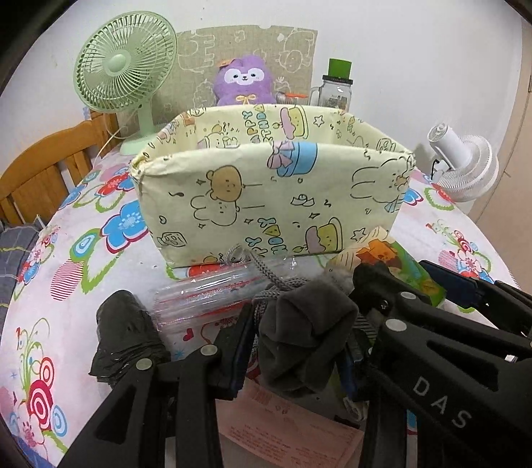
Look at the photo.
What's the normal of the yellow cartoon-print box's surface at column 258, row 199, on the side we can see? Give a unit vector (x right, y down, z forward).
x=0.15, y=0.69, z=-0.71
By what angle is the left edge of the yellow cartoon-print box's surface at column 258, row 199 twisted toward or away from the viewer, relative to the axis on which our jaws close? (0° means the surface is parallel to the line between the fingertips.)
Toward the viewer by 13°.
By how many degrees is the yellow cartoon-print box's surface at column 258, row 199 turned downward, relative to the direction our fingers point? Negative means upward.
34
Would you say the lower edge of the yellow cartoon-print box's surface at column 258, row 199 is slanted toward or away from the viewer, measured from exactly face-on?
Away from the viewer.
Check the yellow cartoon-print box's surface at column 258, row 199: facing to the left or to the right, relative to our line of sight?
To the right.
